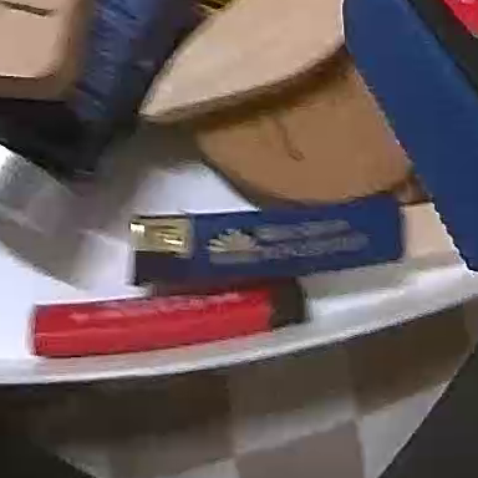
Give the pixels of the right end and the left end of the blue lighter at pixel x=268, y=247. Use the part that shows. x=405, y=226 and x=129, y=256
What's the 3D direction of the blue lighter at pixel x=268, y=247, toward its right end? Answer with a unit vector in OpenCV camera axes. [0.99, -0.05, 0.15]
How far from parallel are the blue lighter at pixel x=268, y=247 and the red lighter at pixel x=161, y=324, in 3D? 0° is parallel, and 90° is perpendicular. 4°.
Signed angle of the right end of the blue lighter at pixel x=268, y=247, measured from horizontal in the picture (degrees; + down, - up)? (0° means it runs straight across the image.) -6
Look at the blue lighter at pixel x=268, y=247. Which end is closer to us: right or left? Left.
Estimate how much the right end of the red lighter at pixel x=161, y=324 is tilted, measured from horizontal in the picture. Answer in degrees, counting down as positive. -6
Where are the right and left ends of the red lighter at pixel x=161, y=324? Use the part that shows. x=293, y=305 and x=27, y=332
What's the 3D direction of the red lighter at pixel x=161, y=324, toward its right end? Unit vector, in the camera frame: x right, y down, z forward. [0.98, -0.12, 0.13]
